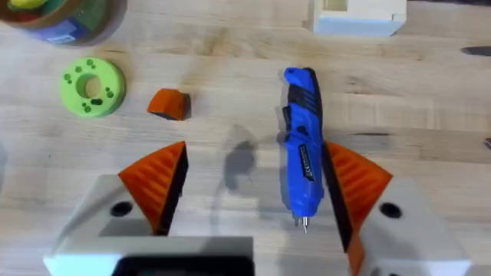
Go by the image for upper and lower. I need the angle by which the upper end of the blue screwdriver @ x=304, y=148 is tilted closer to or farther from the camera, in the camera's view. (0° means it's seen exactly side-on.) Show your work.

Ends: upper x=304, y=67; lower x=303, y=232
Axis, lower to upper (right, down, forward): [0.02, -1.00, 0.09]
Result: 3° farther

